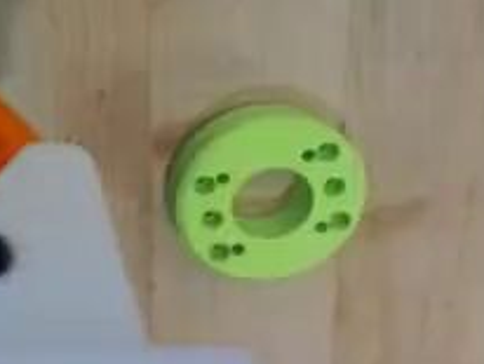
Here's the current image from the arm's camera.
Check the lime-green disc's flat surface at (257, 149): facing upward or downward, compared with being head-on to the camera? down
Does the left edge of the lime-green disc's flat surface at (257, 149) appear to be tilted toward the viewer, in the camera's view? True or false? true
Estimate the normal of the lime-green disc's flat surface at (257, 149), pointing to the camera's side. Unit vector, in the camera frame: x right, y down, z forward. x=0.36, y=0.45, z=-0.81
